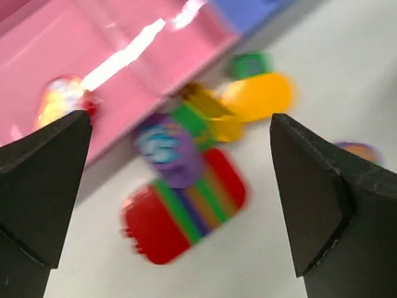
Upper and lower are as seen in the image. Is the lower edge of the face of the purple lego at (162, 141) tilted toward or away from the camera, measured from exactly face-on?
toward
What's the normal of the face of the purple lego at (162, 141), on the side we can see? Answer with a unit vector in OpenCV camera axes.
x=-0.33, y=-0.52, z=-0.79
